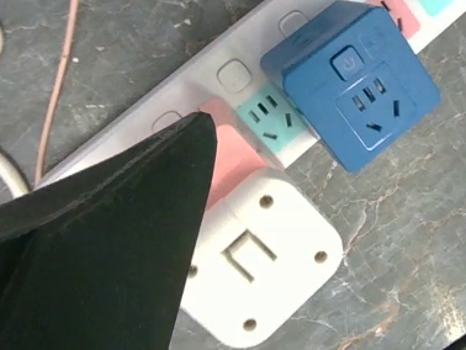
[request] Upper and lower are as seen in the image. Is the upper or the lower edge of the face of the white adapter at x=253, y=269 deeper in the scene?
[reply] lower
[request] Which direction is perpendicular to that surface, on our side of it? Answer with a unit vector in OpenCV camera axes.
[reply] [0.08, 0.30, -0.95]
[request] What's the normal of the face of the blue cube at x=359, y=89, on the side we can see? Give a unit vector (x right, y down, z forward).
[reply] [0.12, 0.33, -0.93]
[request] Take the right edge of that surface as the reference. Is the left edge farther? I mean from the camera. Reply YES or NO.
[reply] NO
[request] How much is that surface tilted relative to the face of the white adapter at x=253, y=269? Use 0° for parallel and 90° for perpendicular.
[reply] 3 deg
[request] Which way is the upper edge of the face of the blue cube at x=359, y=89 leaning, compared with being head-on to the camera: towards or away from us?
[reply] towards
